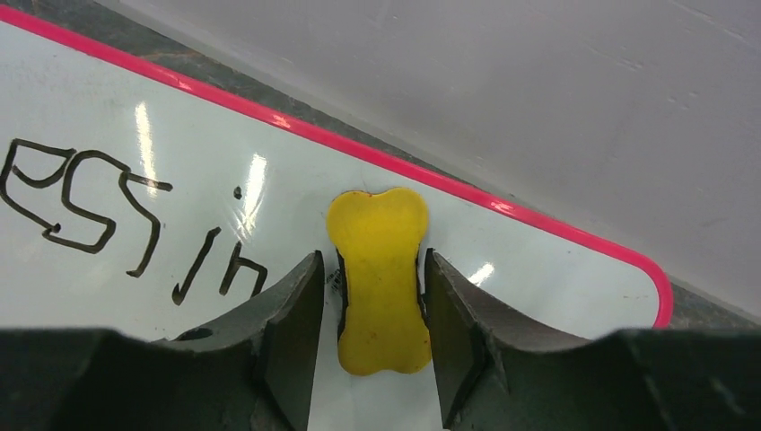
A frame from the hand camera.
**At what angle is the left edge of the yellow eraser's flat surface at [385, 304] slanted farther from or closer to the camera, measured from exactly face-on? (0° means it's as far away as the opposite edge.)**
5 degrees closer

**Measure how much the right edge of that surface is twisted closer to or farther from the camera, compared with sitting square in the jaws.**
4 degrees farther

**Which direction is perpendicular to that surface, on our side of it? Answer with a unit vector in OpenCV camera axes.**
(0.07, 0.03, -1.00)

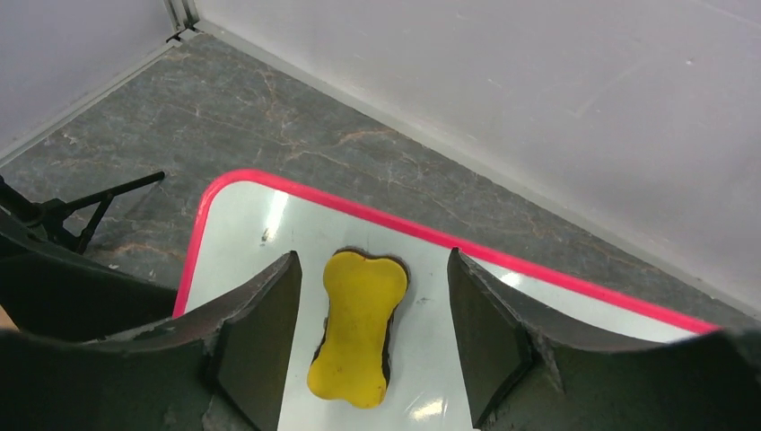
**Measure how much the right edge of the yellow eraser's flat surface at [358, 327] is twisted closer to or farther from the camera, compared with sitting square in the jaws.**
5 degrees closer

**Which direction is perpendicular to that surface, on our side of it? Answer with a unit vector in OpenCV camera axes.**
(-0.08, 0.00, -1.00)

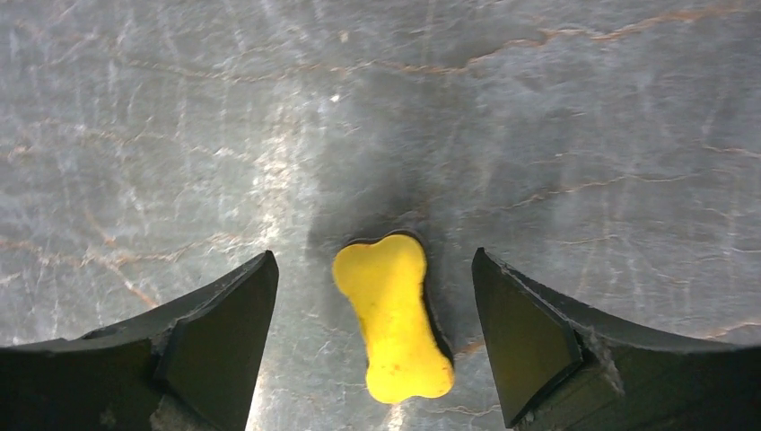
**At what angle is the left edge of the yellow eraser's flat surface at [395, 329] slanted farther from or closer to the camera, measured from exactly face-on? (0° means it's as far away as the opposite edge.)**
7 degrees farther

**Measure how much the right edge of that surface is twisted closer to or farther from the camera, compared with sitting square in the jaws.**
8 degrees closer

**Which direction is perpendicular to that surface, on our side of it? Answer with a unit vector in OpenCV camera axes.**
(-0.13, 0.22, -0.97)

